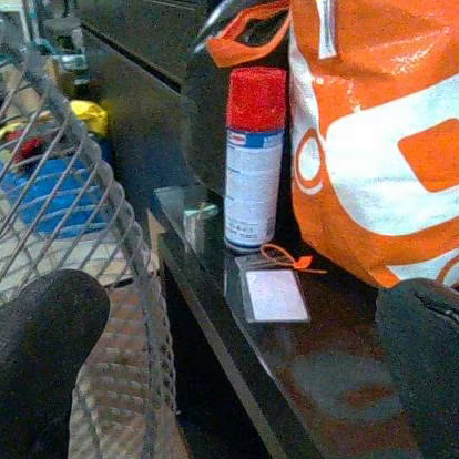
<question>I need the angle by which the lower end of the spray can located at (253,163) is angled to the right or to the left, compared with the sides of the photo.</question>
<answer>3 degrees left</answer>
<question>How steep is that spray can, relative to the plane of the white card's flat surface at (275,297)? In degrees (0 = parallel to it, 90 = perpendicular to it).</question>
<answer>86 degrees</answer>
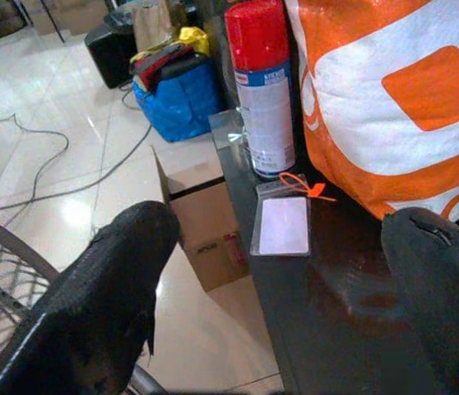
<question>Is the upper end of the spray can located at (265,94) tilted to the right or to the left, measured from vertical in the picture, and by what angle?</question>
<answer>6 degrees left</answer>
